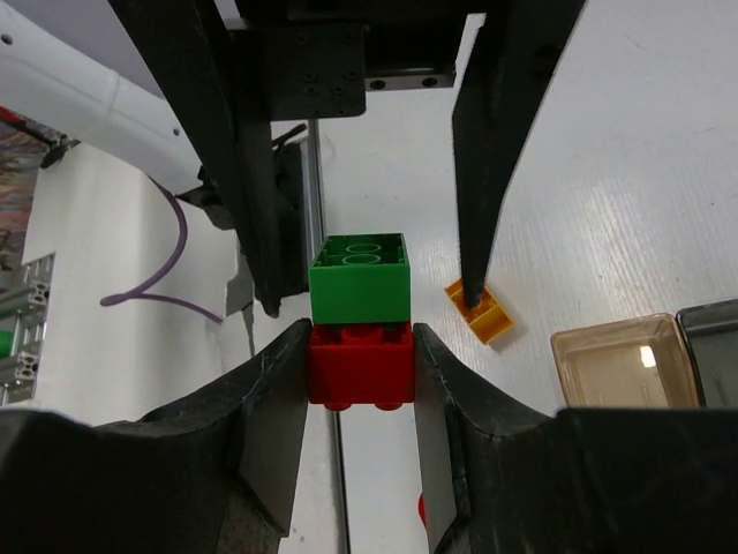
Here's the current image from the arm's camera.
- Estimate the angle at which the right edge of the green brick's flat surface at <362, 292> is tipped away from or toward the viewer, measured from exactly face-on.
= 3° toward
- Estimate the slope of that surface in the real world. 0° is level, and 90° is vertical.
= 41°
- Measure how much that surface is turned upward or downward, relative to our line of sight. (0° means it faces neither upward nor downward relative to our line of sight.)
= 17° down
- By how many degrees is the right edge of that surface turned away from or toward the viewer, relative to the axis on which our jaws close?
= 0°
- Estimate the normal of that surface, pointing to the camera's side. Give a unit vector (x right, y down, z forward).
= (-0.03, 0.27, -0.96)
